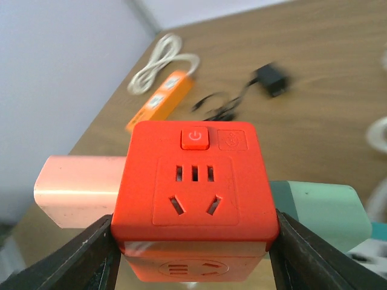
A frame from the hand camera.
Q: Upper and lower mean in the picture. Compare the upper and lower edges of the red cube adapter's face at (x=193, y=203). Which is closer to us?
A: The lower edge
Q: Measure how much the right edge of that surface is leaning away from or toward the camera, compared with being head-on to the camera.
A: 0°
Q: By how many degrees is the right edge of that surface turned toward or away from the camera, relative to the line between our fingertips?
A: Away from the camera by 1°
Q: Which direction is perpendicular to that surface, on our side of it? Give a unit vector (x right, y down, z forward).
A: [0.00, -0.65, -0.76]
